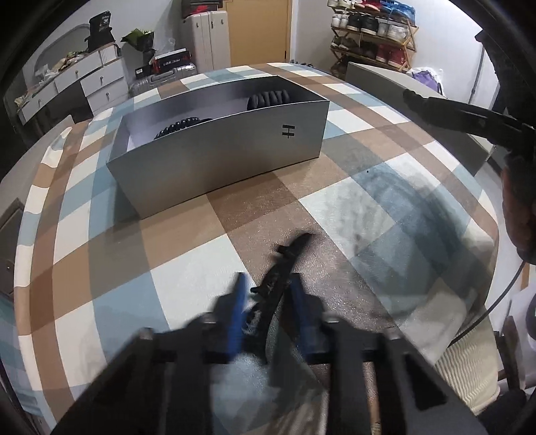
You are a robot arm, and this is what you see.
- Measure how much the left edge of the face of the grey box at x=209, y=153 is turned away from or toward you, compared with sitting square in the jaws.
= Toward me by 27 degrees.
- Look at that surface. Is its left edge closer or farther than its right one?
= Closer.
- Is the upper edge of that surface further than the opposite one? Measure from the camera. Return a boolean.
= False
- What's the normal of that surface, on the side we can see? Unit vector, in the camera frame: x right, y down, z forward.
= [0.45, 0.72, -0.53]
